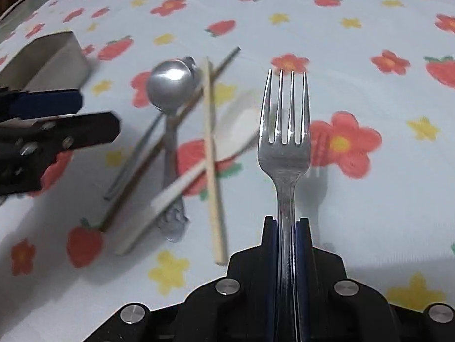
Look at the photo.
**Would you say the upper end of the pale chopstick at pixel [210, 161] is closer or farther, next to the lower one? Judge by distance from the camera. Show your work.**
Ends: upper [207, 56]; lower [219, 265]
Axis, lower to upper (right, down, forward): x=-0.08, y=-0.81, z=0.58
Result: Farther

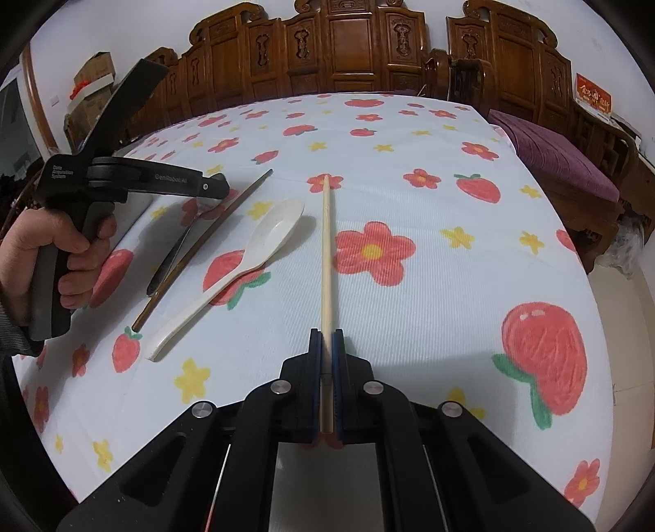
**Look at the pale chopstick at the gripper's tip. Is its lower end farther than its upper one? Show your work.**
Ends: lower [327, 434]; upper [326, 175]
Axis, upper to lower (right, down, forward): x=0.01, y=0.77, z=-0.64
Result: No

